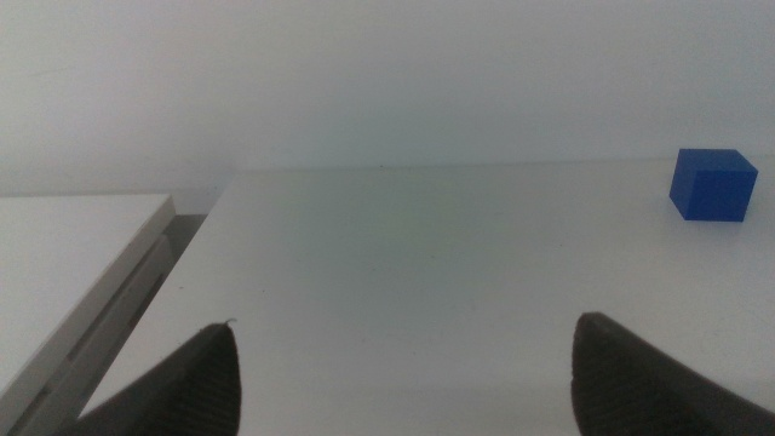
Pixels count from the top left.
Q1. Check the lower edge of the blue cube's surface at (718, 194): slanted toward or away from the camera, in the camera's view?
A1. away

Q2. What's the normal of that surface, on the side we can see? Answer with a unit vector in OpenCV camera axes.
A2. x=-0.17, y=0.53, z=-0.83

